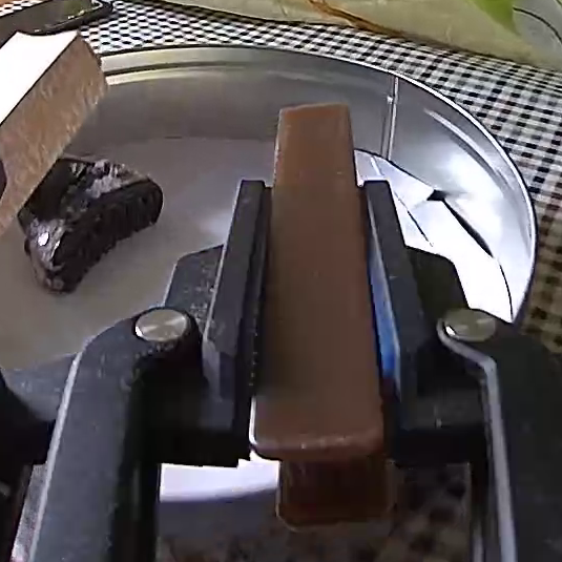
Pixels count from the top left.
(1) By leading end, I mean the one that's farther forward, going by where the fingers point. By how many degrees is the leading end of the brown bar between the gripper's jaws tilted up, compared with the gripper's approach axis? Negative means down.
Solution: 12
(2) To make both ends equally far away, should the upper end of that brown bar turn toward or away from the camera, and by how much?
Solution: turn it 44° toward the camera
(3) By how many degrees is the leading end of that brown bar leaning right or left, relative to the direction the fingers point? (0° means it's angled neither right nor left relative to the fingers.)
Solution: 1° right
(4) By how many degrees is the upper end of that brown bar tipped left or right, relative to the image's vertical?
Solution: 0°
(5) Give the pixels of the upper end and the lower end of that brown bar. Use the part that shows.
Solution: (x=318, y=105) and (x=317, y=462)
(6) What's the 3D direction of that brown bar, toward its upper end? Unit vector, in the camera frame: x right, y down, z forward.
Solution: x=0.05, y=-0.76, z=0.65
